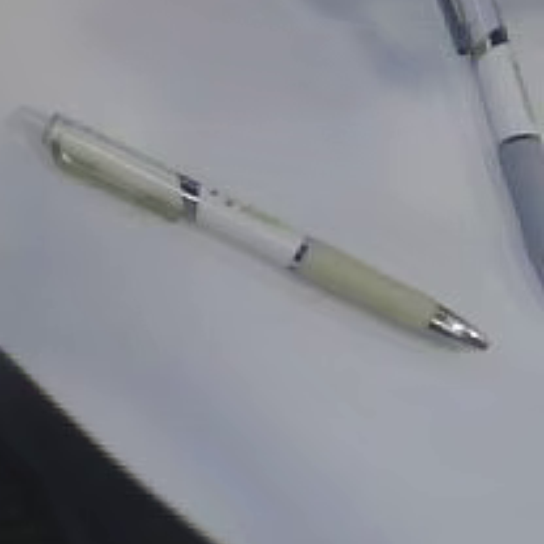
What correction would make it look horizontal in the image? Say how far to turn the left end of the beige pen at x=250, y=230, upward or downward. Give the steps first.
Ends: left x=41, y=131; right x=488, y=344
Result: turn it downward by 25 deg
